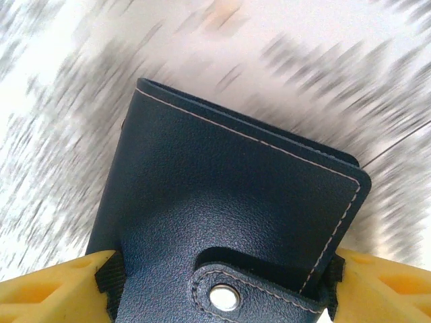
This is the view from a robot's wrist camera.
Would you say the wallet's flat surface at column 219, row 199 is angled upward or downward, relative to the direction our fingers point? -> Up.
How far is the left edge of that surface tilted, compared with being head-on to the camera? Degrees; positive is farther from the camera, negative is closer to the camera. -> 10
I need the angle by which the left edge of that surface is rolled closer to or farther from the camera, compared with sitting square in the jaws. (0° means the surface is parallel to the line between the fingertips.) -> Farther by 10 degrees.
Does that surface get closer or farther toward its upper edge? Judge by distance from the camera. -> Closer.
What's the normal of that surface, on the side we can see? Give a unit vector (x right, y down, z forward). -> x=-0.18, y=0.18, z=-0.97
